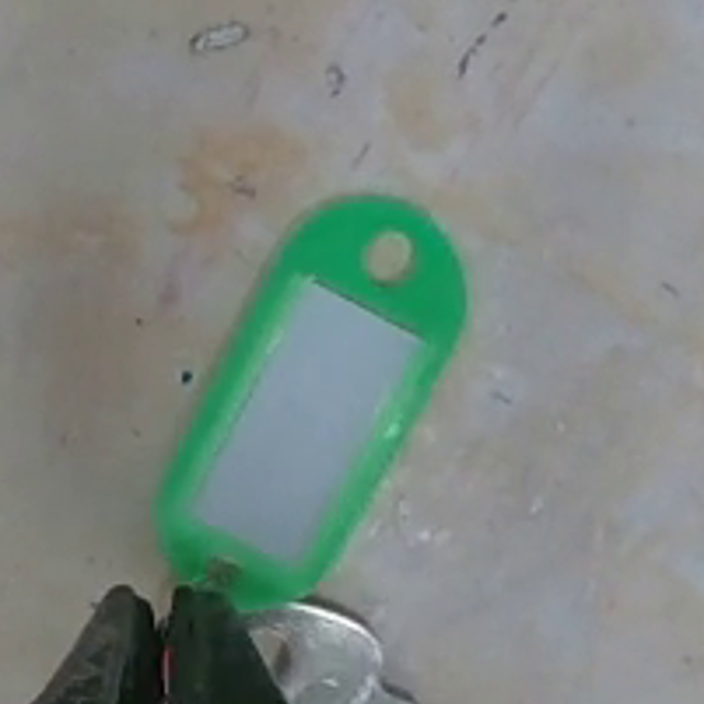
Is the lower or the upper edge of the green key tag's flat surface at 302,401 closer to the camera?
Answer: The upper edge.
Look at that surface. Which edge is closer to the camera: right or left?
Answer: The left edge.
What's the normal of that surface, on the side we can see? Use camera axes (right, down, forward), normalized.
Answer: (0.19, 0.17, -0.97)
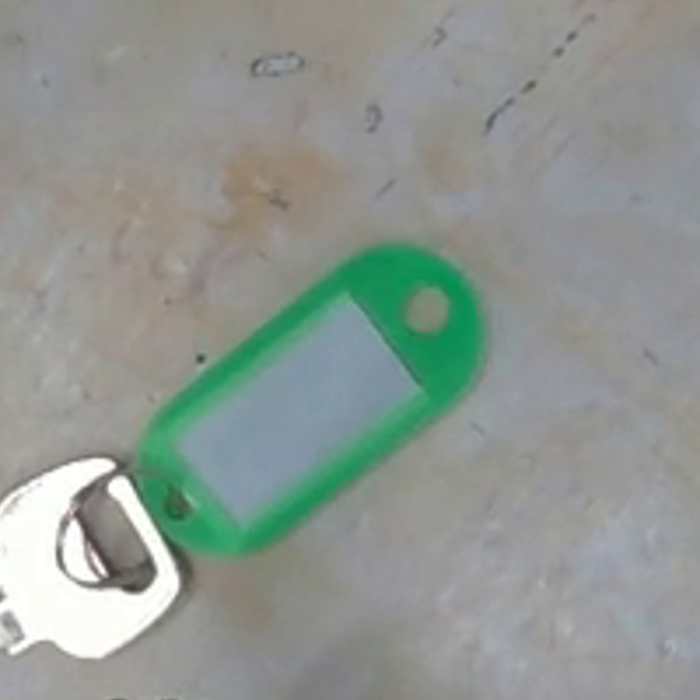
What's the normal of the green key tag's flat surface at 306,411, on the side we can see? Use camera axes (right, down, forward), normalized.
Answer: (0.04, 0.08, -1.00)
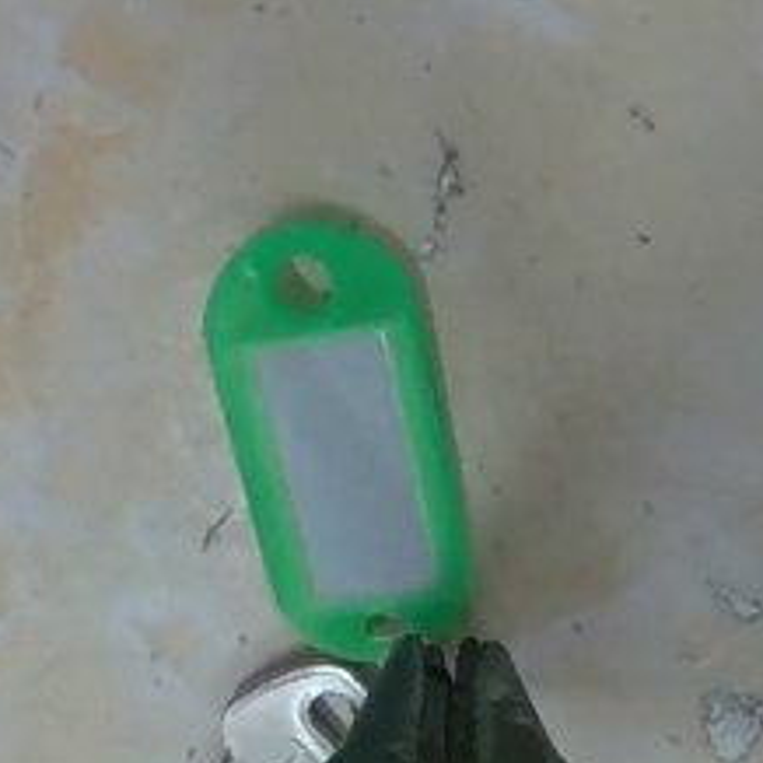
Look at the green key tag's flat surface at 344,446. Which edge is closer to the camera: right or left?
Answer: The right edge.
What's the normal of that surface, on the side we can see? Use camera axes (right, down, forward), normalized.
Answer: (-0.27, 0.31, -0.91)
